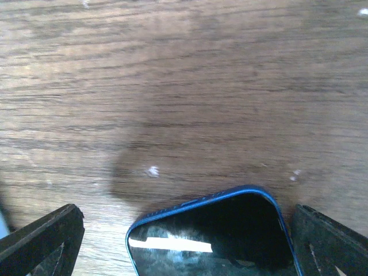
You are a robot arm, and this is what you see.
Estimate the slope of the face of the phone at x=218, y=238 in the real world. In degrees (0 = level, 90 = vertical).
1 degree
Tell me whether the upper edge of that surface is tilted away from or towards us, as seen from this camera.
towards
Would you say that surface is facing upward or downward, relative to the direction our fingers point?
up
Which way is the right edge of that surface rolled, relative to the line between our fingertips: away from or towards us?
towards
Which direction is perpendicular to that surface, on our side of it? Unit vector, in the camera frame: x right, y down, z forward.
[-0.15, 0.12, -0.98]
